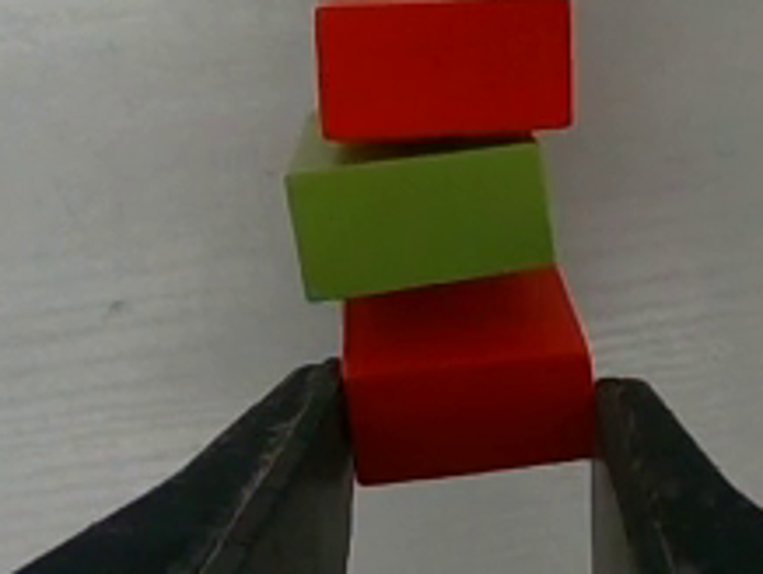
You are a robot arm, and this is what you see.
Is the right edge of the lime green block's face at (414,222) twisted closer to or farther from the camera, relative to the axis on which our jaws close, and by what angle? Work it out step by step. Normal (right, down, forward): [-0.04, 0.33, -0.94]
Line between the fingertips: [0.99, 0.01, -0.11]
Result: 4 deg farther
